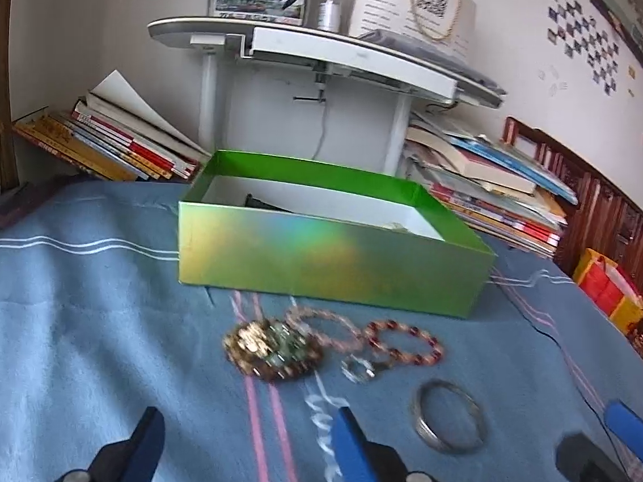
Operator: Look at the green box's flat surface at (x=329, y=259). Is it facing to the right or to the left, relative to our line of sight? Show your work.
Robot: Normal (right, down, forward): (0.12, 0.45, -0.88)
Result: To the right
